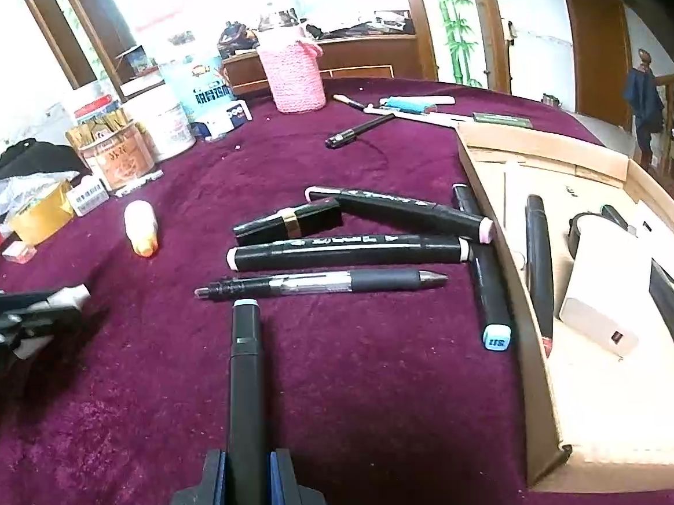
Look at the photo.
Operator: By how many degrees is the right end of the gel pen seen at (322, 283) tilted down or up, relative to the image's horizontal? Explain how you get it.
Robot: Ends: right (448, 280); left (194, 293)
Result: 3 deg up
